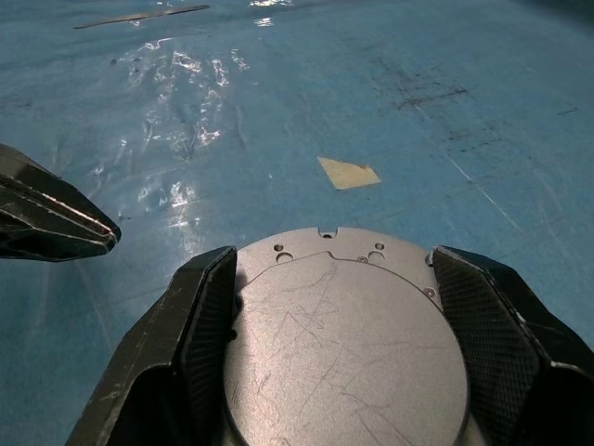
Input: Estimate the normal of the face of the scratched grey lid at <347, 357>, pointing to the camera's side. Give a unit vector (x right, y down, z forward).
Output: [-0.03, -0.72, -0.69]
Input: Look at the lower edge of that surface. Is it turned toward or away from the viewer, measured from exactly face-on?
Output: toward the viewer
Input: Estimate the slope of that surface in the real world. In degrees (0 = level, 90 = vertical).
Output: 5°
